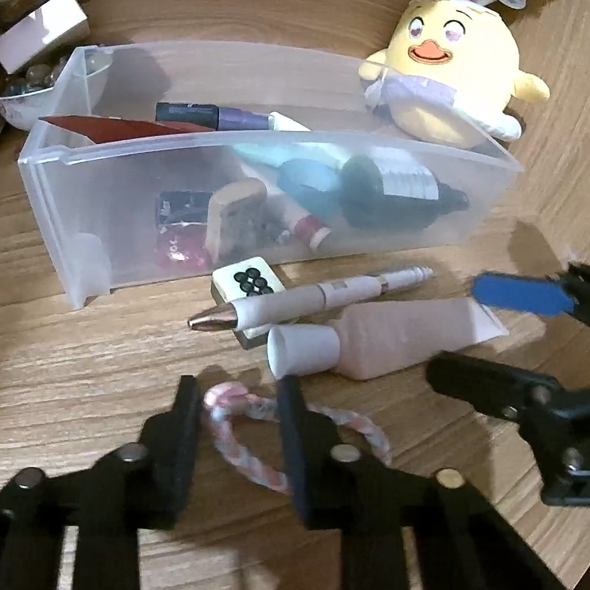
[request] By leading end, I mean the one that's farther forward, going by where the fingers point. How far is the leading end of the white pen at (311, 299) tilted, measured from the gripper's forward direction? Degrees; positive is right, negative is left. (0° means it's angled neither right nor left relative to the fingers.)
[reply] 61
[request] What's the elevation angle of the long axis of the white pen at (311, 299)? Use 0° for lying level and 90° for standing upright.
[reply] 10°.
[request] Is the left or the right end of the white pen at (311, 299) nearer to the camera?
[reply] Left.
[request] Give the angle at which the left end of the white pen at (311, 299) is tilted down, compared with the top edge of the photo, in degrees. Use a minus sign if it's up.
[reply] 13
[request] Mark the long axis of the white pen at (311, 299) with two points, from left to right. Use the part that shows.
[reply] (188, 326) and (432, 271)
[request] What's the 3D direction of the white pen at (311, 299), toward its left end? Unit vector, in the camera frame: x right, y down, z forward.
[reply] x=-0.79, y=0.16, z=-0.59
